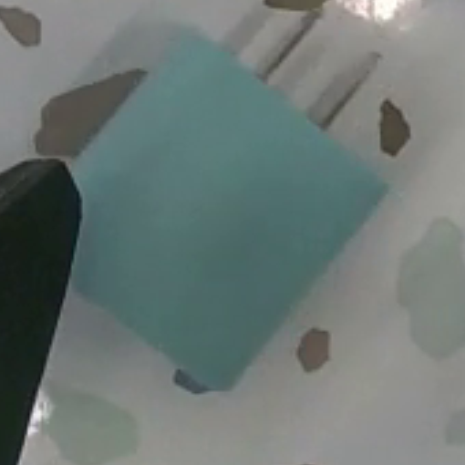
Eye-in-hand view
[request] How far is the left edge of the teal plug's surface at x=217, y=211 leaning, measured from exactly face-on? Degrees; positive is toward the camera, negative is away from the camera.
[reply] 7
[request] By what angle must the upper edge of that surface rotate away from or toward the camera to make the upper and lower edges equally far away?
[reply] Turn it 17° away from the camera
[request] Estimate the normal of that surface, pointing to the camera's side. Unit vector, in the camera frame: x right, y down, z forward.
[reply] [0.14, 0.31, -0.94]
